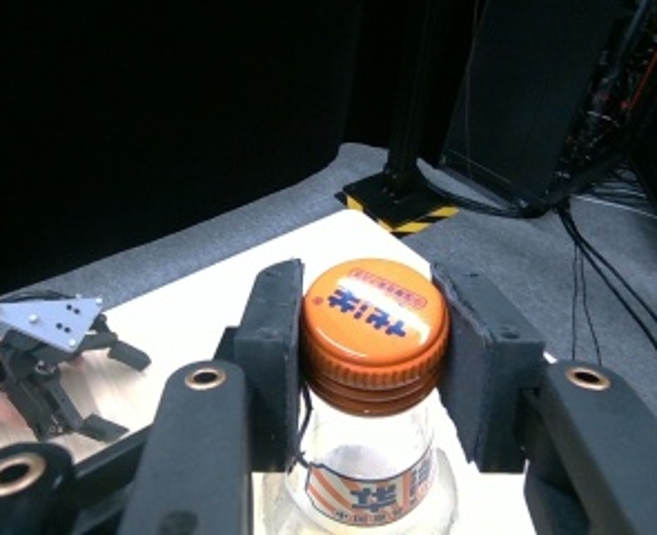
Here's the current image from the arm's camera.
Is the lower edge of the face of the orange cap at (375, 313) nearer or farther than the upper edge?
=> Nearer.
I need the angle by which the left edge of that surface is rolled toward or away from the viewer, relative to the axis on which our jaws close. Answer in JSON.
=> {"direction": "none", "degrees": 0}
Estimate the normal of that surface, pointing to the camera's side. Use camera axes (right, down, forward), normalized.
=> x=0.01, y=-0.73, z=-0.68
